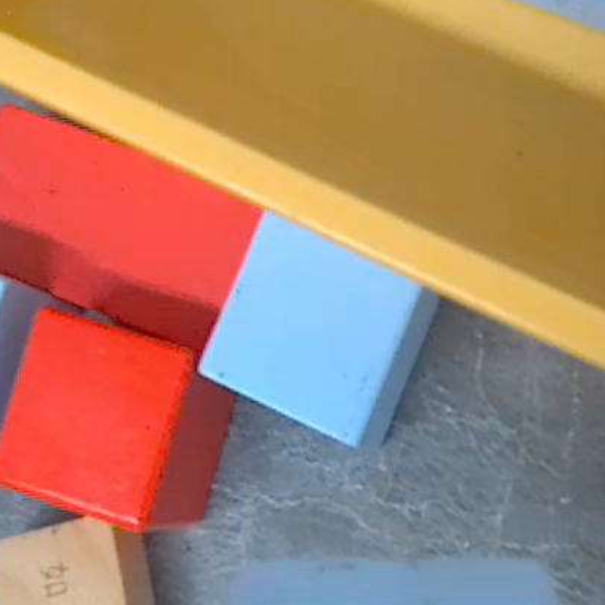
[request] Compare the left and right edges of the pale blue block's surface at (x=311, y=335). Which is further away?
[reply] left
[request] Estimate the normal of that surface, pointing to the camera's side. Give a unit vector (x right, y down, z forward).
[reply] x=-0.21, y=-0.16, z=-0.96
